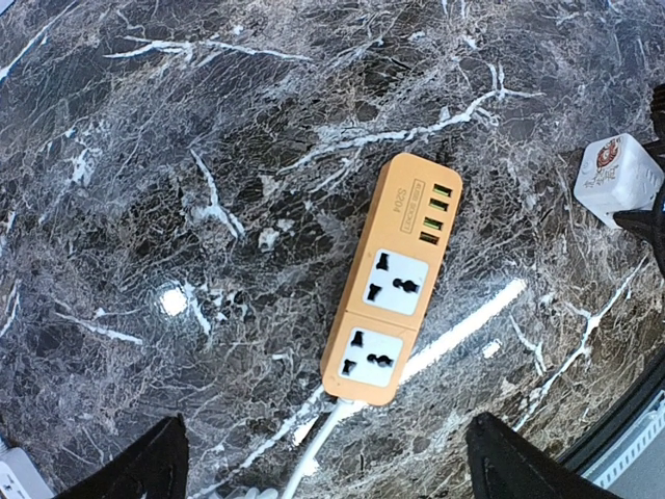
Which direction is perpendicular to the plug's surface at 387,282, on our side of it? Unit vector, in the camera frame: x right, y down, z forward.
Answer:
[0.06, 0.05, -1.00]
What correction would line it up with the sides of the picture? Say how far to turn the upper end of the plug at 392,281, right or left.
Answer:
turn it 19 degrees left
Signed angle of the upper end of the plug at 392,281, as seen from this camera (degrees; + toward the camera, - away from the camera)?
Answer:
3
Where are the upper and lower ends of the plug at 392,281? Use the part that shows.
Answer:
430,160 and 347,400
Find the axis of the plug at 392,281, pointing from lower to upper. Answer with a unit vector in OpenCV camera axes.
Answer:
[0.32, -0.95, -0.02]
